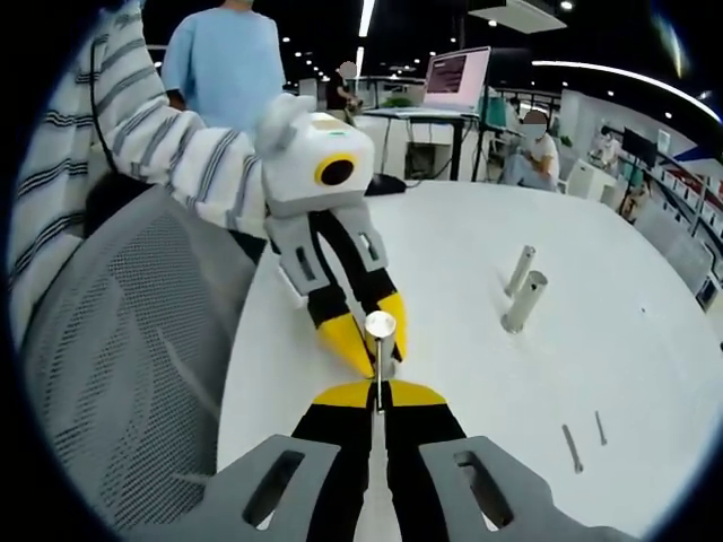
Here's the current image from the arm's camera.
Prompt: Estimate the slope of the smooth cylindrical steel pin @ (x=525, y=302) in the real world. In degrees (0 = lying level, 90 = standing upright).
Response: 89°

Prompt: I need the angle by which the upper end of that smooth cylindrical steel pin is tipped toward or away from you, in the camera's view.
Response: 38° toward me

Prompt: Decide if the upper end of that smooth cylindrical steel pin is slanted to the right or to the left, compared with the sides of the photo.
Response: To the right

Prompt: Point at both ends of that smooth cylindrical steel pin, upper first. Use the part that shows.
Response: (x=541, y=273) and (x=507, y=330)

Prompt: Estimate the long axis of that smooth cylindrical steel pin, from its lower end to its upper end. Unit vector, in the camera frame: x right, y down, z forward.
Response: (-0.02, -0.76, -0.65)

